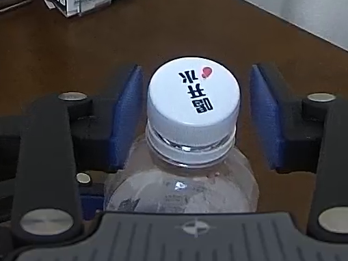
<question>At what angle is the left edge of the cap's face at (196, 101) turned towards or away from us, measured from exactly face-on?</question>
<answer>Towards by 3 deg</answer>
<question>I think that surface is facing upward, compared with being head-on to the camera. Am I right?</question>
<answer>Yes</answer>
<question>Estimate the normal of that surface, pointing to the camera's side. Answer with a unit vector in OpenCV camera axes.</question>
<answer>(0.01, -0.36, -0.93)</answer>
